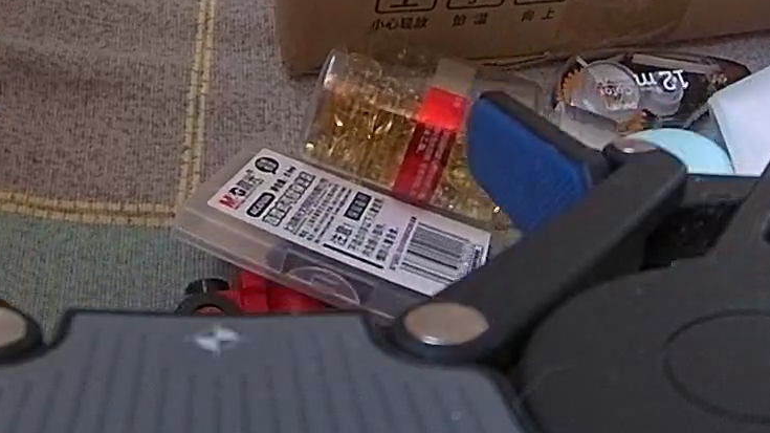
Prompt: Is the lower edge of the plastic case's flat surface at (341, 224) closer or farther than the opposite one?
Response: Closer

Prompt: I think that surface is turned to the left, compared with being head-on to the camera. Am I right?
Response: No

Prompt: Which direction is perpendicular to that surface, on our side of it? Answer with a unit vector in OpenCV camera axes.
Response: x=0.31, y=-0.82, z=-0.49

